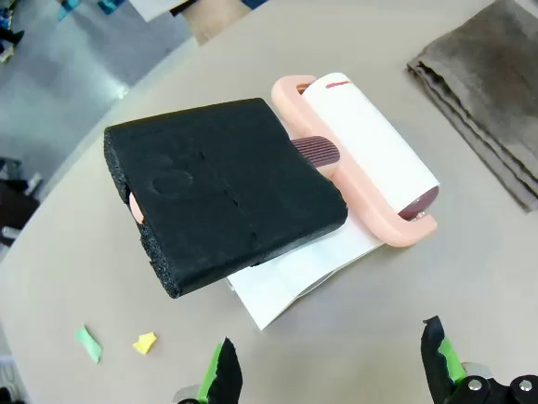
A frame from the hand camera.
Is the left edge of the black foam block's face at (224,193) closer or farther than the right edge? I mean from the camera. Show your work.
Normal (right, down, forward): x=0.34, y=-0.56, z=-0.76
Result: closer
